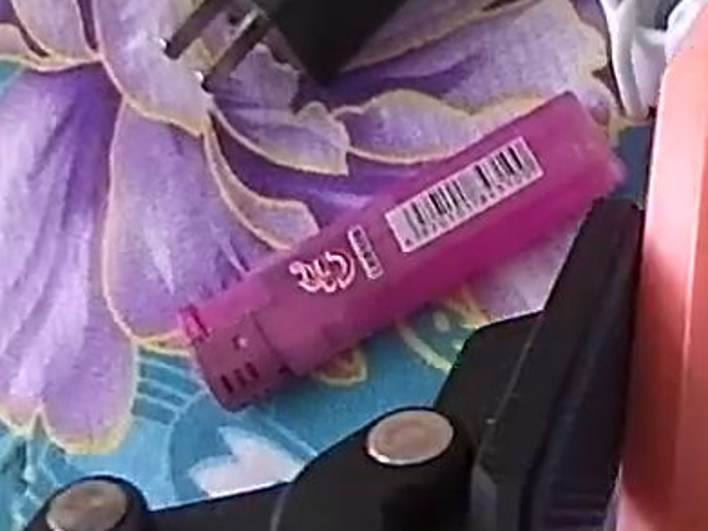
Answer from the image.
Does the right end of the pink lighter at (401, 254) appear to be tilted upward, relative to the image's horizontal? Yes
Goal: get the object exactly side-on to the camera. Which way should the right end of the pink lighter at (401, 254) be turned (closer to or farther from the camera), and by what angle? Turn it farther from the camera by 5 degrees
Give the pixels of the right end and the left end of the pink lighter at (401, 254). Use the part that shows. (606, 131) and (197, 374)
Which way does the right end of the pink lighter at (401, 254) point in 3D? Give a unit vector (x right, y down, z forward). x=0.85, y=-0.51, z=-0.13
